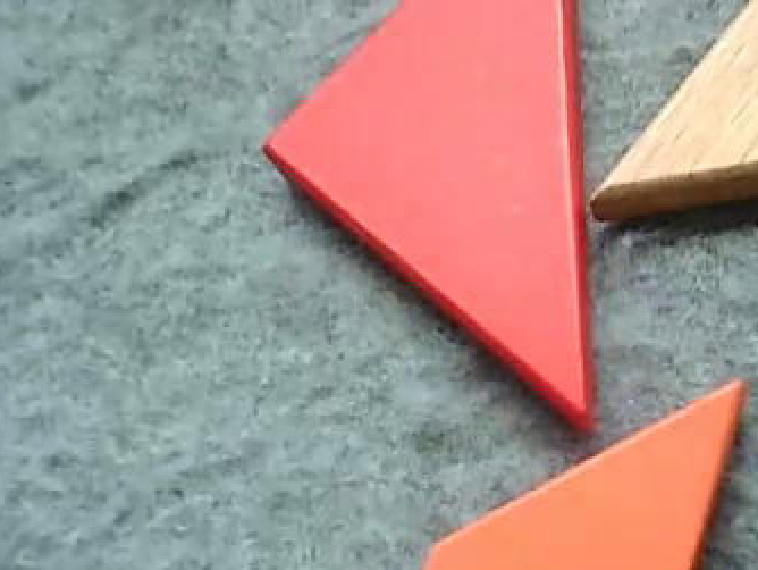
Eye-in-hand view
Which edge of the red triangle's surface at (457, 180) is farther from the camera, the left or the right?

The left edge

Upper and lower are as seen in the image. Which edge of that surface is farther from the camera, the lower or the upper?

The upper edge

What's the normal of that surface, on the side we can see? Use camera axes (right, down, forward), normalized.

x=-0.33, y=-0.44, z=-0.83

